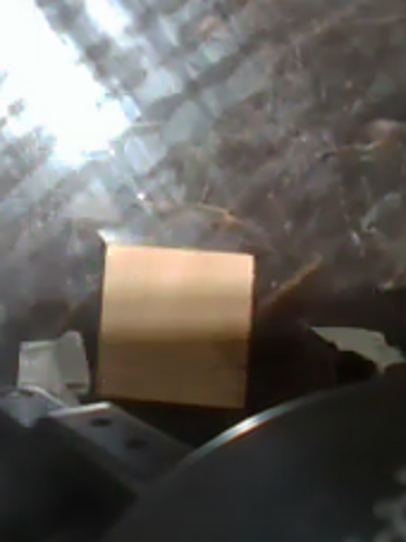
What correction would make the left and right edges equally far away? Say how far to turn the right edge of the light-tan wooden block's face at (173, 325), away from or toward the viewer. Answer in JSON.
{"turn": "toward", "degrees": 5}
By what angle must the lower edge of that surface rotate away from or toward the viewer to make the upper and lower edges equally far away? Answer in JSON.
{"turn": "toward", "degrees": 6}
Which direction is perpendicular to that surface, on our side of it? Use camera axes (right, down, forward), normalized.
x=0.12, y=0.06, z=-0.99
